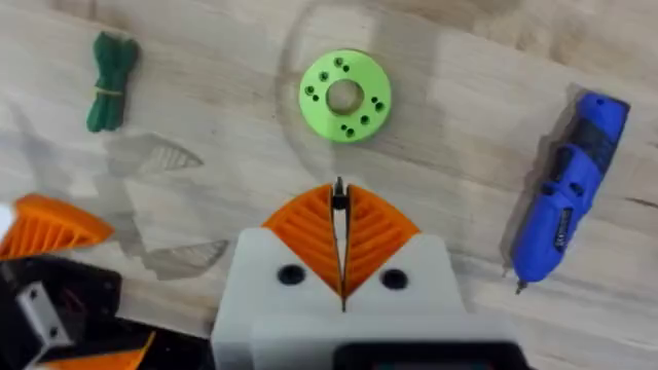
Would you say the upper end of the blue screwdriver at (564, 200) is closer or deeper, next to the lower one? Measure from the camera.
Closer
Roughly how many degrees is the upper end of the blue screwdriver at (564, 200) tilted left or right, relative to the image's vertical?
26 degrees right
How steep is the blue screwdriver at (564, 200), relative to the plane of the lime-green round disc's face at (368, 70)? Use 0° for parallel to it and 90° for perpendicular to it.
4 degrees
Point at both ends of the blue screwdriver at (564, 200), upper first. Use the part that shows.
(614, 97) and (518, 294)
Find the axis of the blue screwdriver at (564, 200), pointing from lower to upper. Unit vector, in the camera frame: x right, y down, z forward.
(0.25, -0.91, -0.32)
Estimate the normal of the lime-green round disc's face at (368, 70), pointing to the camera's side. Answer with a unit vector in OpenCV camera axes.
(-0.03, 0.38, -0.92)
